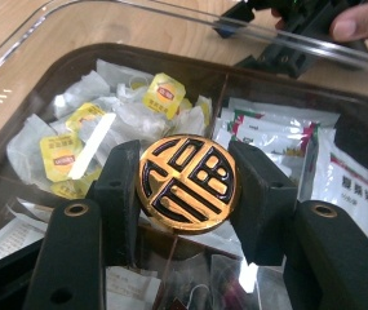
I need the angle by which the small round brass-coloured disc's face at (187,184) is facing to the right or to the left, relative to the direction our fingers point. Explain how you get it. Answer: Normal (right, down, forward): x=0.02, y=-0.46, z=-0.89
Fingers: x=-0.09, y=-0.30, z=0.95
Result: To the left by 5°.
